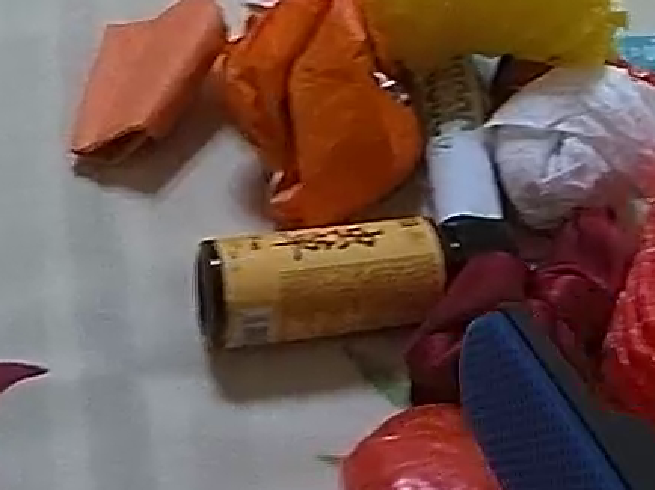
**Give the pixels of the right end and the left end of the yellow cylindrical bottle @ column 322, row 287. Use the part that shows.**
column 446, row 267 and column 197, row 303

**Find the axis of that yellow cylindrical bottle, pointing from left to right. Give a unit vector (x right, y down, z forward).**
[0.95, -0.12, 0.30]

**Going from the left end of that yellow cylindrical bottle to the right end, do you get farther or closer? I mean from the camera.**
farther

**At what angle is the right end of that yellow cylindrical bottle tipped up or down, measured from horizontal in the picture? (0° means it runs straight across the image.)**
up by 8°

